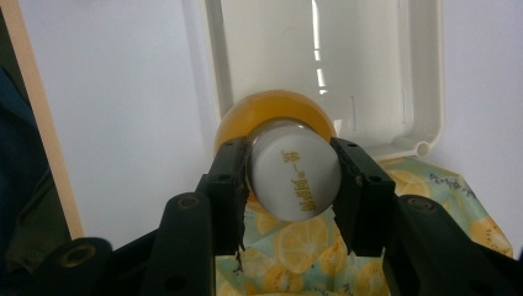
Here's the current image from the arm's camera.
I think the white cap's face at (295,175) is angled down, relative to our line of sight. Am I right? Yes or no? Yes
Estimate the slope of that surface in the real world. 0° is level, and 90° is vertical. 5 deg
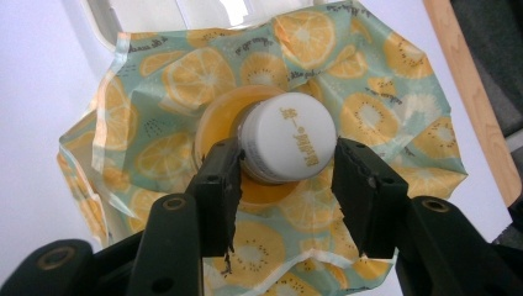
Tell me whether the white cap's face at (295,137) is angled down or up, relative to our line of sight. Up
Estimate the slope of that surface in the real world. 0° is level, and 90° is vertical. 3 deg
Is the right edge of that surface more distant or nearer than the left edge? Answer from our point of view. More distant
